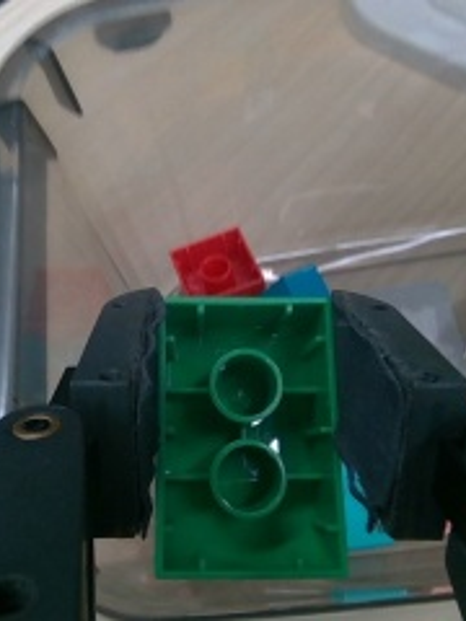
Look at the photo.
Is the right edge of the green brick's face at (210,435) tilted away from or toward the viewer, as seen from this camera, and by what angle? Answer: 5 deg away.
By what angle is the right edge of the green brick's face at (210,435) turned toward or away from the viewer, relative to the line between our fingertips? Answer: 3 deg away.
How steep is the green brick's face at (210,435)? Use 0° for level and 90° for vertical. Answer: 12 deg.
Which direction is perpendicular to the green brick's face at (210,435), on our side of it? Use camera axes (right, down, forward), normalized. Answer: (0.12, -0.34, -0.93)
